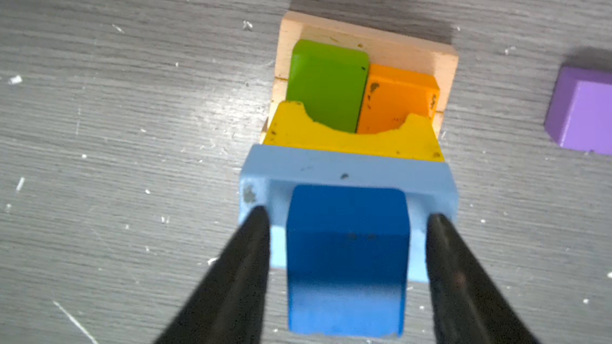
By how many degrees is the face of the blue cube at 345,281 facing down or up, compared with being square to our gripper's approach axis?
14 degrees up
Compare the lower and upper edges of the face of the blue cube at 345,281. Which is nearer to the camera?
The upper edge
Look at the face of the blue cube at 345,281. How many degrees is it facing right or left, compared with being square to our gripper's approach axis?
3 degrees left
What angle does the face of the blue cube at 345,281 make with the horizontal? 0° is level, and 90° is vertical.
2 degrees
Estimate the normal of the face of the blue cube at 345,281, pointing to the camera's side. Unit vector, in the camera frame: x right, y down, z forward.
(-0.15, 0.55, -0.82)
